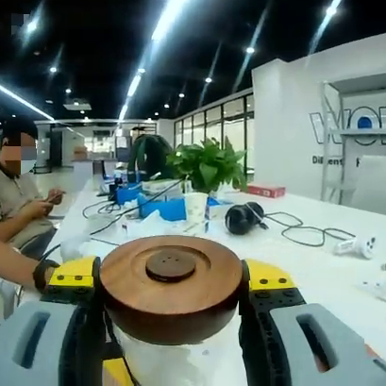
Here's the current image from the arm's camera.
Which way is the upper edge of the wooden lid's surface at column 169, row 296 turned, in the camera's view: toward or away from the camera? Away from the camera.
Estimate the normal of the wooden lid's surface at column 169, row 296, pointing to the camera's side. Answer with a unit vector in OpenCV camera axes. x=0.02, y=-0.95, z=-0.32
